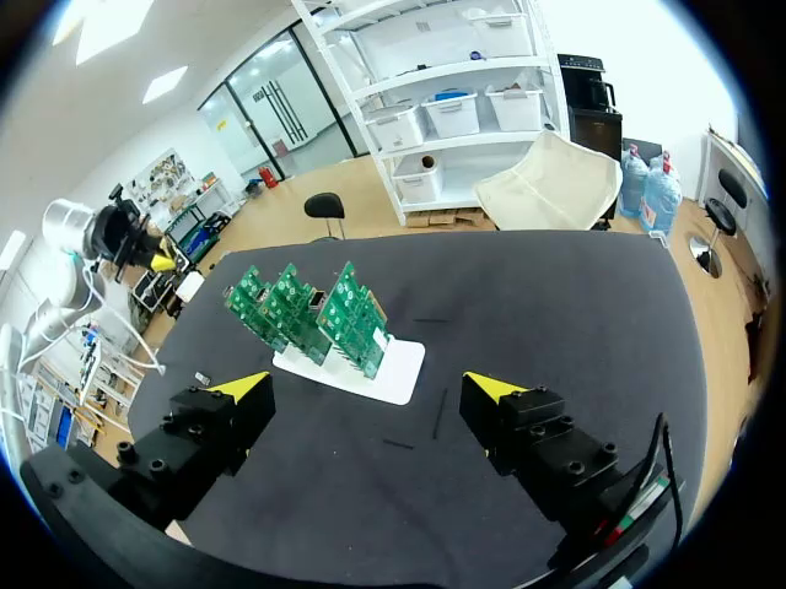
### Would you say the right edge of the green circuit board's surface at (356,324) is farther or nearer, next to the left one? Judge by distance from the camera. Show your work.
Normal (right, down, forward): [0.90, 0.06, -0.44]
Result: farther

